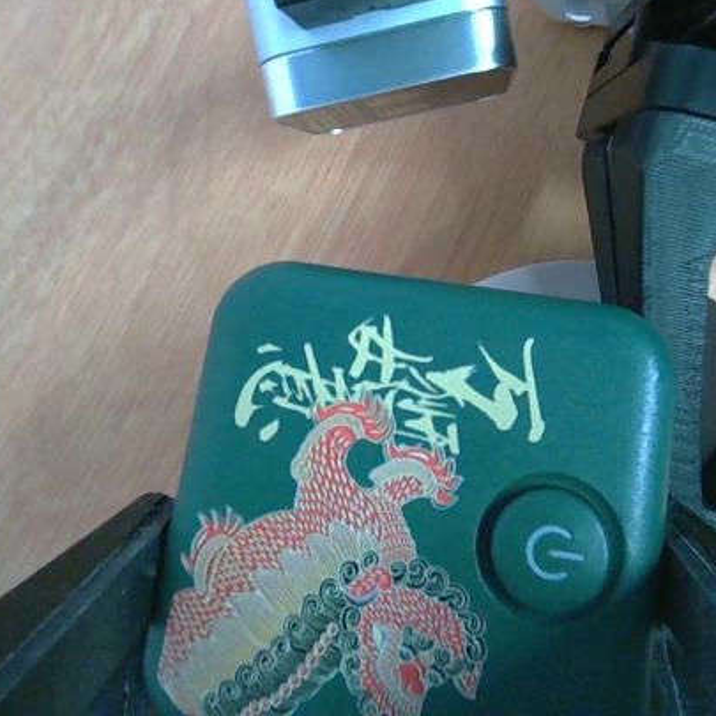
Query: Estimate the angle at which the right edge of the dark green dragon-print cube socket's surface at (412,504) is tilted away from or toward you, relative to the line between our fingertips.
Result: 5° toward me
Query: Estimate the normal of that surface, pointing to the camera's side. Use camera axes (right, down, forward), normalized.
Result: (-0.16, -0.09, -0.98)
